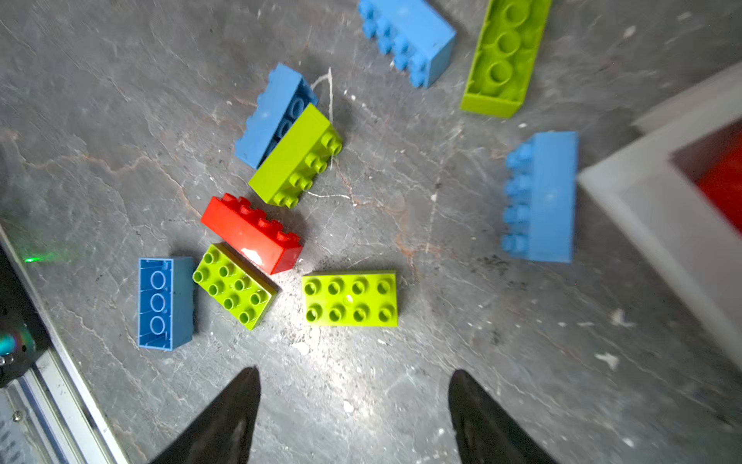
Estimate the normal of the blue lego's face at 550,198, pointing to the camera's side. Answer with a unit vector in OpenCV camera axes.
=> x=-0.19, y=0.02, z=-0.98
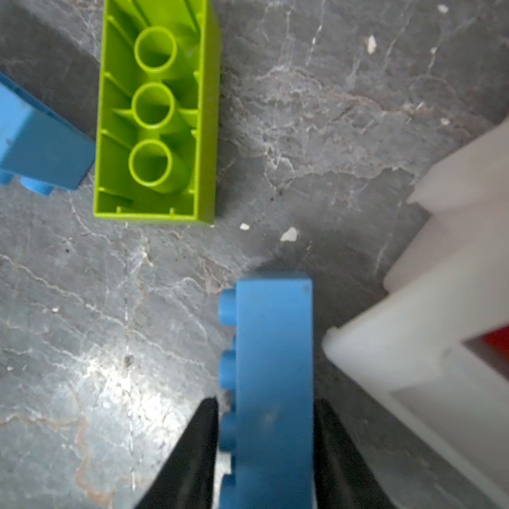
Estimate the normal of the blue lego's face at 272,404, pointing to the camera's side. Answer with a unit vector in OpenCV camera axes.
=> x=-0.08, y=-0.04, z=-1.00
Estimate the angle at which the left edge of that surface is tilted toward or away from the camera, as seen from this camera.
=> Away by 1°
